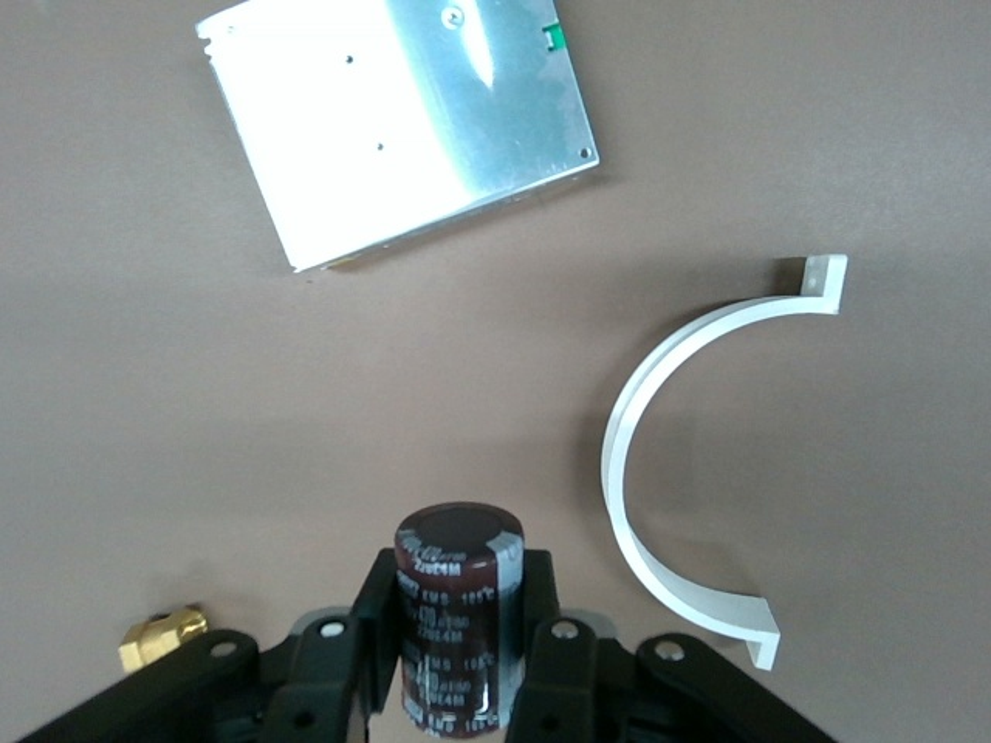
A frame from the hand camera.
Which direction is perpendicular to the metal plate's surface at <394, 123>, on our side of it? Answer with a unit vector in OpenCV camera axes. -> (-0.04, 0.21, -0.98)
